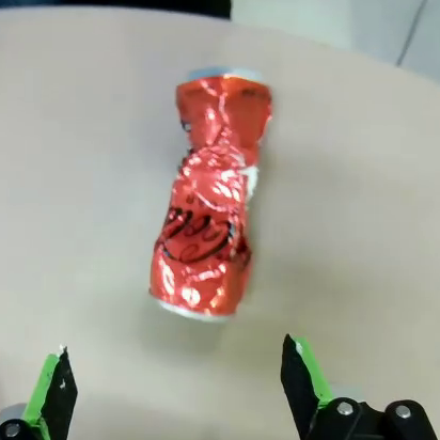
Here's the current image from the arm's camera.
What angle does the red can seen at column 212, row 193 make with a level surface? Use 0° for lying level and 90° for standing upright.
2°
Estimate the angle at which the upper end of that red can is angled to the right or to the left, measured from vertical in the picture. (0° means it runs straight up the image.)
9° right
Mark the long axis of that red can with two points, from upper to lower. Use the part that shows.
column 231, row 69 and column 190, row 317
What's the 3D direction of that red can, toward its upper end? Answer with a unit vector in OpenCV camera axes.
x=0.17, y=-0.99, z=0.01
